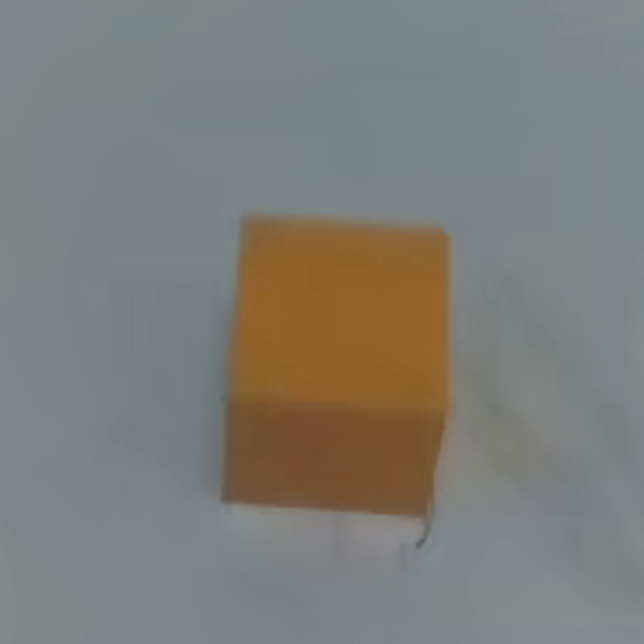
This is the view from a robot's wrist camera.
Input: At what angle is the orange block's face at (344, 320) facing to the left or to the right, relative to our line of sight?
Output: right by 5 deg
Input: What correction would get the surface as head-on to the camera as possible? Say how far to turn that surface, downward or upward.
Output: turn it down by 26 deg
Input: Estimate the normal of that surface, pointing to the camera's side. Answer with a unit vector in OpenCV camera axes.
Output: x=0.07, y=-0.44, z=-0.89
